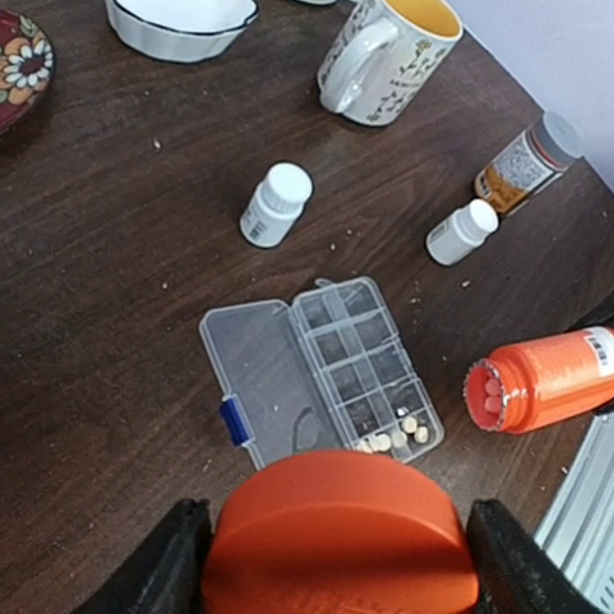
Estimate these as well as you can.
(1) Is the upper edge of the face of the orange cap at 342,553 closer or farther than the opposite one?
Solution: Closer.
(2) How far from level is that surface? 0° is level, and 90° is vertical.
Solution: 44 degrees.
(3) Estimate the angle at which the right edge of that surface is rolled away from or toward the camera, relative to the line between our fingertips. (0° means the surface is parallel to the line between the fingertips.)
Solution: 0 degrees.
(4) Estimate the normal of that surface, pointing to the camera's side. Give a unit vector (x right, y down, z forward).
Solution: [-0.05, 0.22, -0.97]
